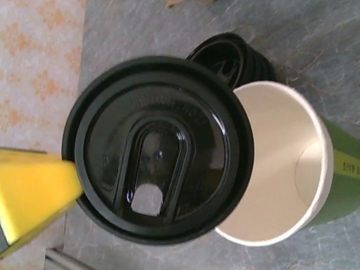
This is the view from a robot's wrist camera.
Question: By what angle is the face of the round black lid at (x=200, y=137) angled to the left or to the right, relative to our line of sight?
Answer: To the left by 4°

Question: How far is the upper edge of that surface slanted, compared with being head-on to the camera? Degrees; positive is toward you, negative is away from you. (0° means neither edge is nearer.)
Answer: 2

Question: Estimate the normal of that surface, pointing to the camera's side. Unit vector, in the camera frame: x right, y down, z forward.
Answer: [-0.14, 0.03, -0.99]

